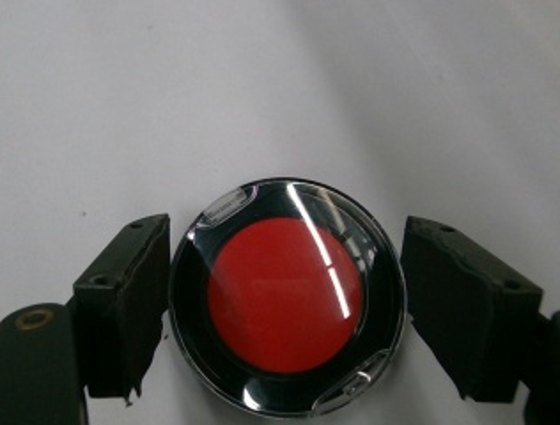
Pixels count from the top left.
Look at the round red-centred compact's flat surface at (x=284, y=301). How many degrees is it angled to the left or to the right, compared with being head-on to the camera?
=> To the right by 1°
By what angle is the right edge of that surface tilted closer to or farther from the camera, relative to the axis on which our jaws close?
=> Closer to the camera by 4°
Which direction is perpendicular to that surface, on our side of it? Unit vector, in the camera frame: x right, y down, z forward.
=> [0.01, -0.30, -0.96]
